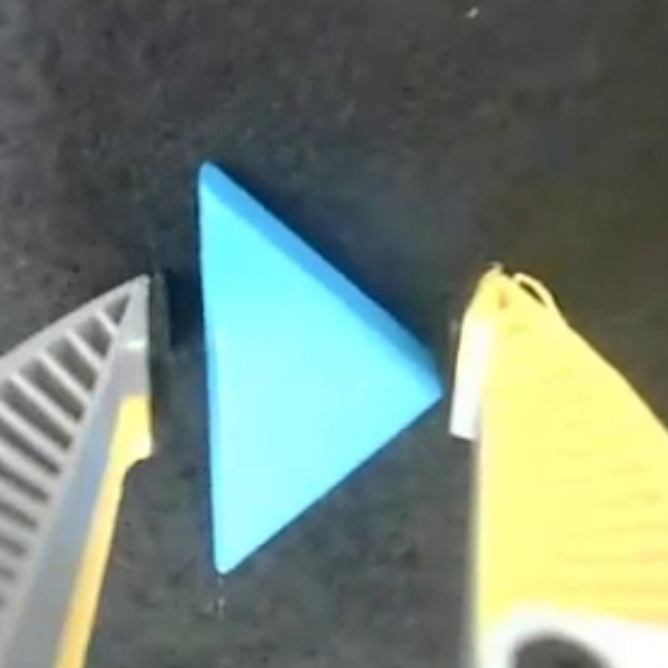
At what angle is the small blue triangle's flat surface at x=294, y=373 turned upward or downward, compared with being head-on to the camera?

30 degrees downward

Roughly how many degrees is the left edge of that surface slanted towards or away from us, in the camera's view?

1 degree towards us

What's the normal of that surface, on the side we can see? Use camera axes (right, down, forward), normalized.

(0.04, 0.48, -0.88)

